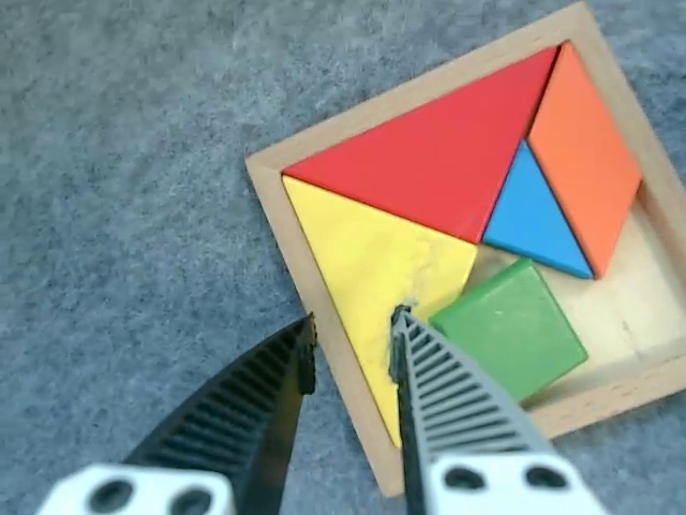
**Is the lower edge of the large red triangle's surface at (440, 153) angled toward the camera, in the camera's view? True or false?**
True.

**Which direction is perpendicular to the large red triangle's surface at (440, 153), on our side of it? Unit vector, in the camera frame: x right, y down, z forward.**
[-0.17, -0.09, -0.98]

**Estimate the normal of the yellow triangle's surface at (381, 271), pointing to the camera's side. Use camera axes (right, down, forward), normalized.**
[-0.16, -0.08, -0.98]

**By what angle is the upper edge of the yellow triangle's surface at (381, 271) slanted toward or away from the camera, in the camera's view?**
Away by 3 deg.

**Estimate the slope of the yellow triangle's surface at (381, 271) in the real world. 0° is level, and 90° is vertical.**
1 deg.

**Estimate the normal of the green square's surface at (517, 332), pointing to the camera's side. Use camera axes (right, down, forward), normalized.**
[-0.14, -0.07, -0.99]

